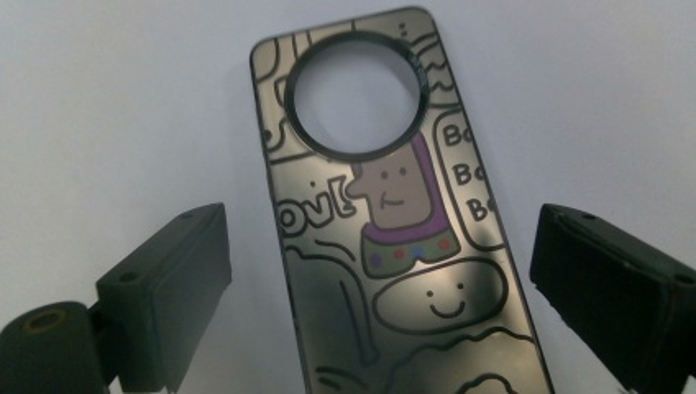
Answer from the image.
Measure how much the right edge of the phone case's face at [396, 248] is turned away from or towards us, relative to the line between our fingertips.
towards us by 5°
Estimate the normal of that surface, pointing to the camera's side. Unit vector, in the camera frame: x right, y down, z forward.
x=-0.09, y=-0.19, z=-0.98
